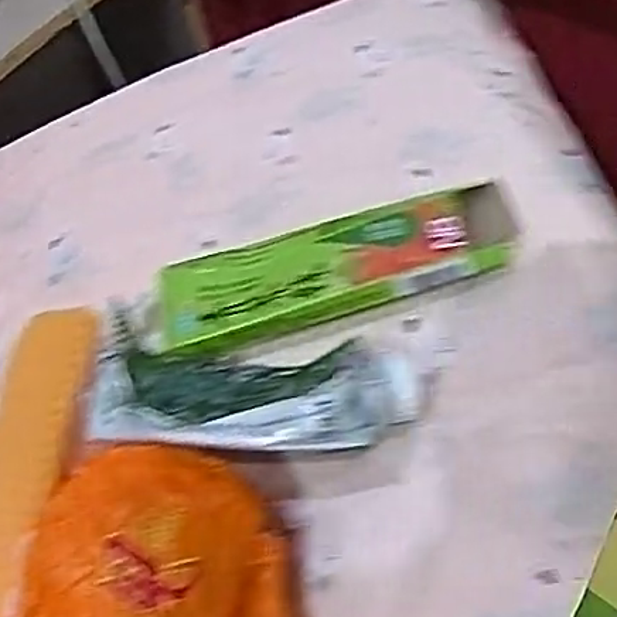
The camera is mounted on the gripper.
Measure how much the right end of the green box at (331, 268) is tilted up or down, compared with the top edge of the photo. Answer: 17 deg up
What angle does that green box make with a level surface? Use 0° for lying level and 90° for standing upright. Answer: 0 deg
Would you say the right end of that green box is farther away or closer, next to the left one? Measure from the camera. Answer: closer
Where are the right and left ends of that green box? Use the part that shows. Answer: (511, 215) and (155, 324)
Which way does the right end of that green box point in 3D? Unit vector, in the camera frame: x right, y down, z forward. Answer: [0.94, -0.28, -0.21]
